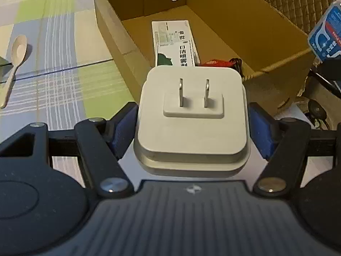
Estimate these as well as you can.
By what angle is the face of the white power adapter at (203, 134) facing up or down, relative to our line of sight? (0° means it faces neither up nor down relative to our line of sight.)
25 degrees up
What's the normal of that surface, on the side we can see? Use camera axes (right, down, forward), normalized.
x=-0.05, y=-0.44, z=-0.89
